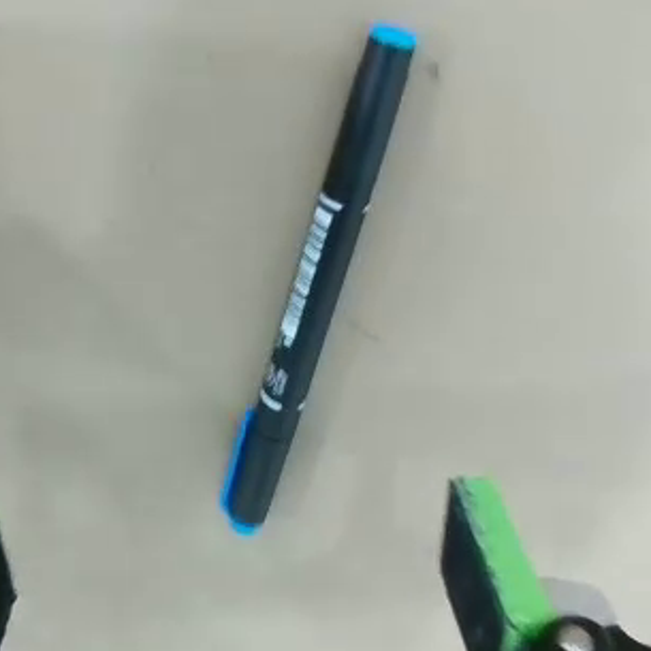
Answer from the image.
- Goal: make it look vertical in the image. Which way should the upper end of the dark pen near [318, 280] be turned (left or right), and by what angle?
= Turn it left by 18 degrees
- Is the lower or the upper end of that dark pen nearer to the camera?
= The upper end
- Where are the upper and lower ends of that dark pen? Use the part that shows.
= [396, 27] and [234, 530]
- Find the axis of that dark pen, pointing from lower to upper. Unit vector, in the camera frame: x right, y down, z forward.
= (0.28, -0.83, -0.49)
